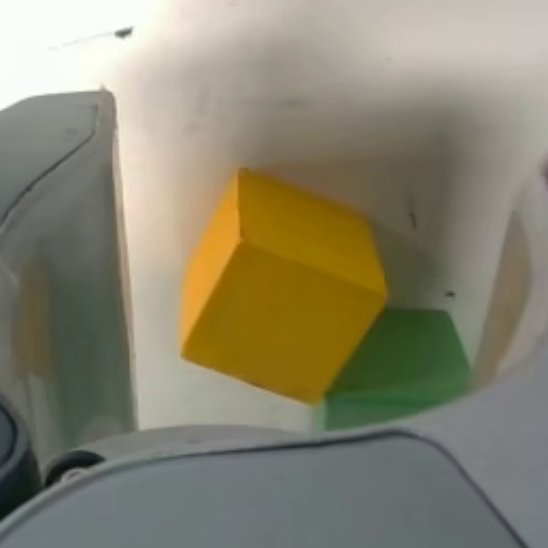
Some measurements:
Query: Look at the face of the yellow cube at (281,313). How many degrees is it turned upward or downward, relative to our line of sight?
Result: down by 36°
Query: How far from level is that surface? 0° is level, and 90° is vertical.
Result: 1°
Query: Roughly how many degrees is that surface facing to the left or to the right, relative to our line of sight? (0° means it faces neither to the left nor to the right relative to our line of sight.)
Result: right by 2°
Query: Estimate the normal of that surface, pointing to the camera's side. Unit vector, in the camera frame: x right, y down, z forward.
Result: [0.03, 0.54, -0.84]
